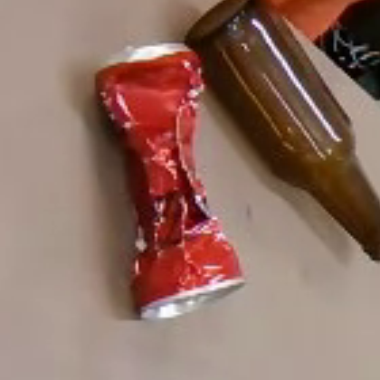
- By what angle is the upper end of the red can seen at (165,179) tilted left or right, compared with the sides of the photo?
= 10° left.
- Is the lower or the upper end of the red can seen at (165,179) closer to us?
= Lower.
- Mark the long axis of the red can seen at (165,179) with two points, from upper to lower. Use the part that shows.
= (144,46) and (192,311)
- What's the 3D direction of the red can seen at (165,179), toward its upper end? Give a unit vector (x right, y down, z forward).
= [-0.20, -0.92, 0.35]
